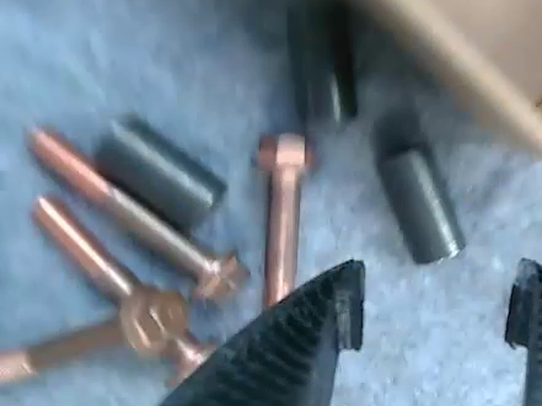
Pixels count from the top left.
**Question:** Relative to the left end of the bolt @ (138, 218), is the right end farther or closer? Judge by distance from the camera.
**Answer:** closer

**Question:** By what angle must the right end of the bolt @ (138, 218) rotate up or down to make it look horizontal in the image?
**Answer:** turn it 37° up

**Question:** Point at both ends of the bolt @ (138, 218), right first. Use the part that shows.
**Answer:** (236, 292) and (28, 134)

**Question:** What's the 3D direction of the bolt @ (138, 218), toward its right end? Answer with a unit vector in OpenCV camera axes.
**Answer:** [0.78, 0.61, -0.13]

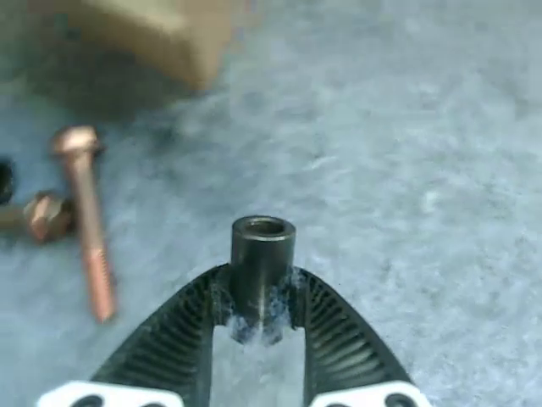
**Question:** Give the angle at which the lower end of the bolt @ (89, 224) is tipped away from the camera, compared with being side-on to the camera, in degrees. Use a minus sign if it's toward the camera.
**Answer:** 3

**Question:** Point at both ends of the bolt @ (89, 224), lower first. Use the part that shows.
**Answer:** (106, 321) and (72, 126)

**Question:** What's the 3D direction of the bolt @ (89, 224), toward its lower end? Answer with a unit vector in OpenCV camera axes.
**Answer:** [0.14, 0.99, 0.06]

